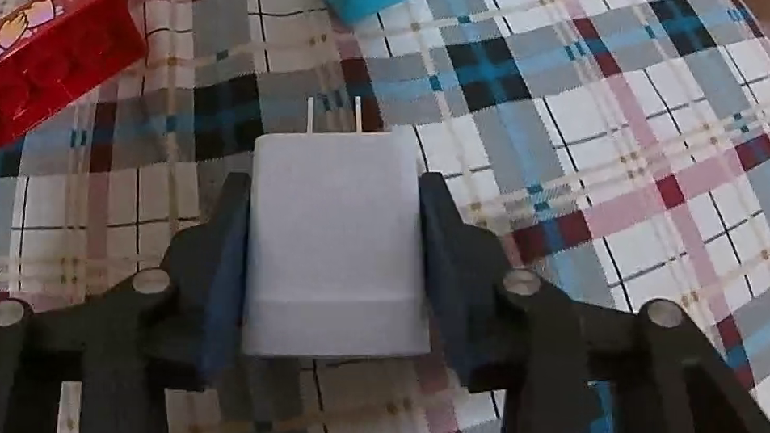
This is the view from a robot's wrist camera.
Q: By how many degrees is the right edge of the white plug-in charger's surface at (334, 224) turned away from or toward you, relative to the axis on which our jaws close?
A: 0 degrees
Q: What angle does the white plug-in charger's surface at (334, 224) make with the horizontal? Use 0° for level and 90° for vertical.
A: 4 degrees
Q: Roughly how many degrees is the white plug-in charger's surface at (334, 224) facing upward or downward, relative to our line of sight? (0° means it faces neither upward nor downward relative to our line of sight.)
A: 18 degrees up
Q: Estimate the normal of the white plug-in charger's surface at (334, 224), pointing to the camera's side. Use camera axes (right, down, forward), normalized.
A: x=0.10, y=-0.32, z=-0.94
